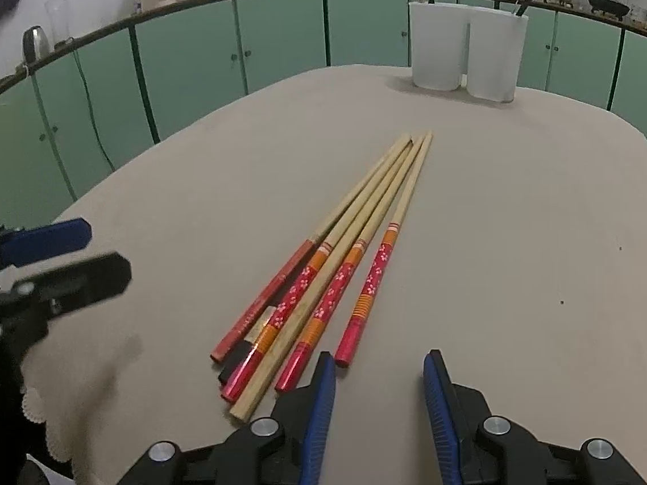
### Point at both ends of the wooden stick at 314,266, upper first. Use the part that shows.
409,136 and 226,399

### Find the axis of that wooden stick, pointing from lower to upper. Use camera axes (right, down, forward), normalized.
x=0.43, y=-0.58, z=0.69

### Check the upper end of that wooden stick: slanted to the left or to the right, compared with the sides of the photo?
right

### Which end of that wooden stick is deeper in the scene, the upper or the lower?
upper

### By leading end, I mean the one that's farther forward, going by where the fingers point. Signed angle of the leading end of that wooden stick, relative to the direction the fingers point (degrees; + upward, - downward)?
28

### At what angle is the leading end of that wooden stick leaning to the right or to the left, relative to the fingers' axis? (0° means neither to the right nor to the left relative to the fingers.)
21° right

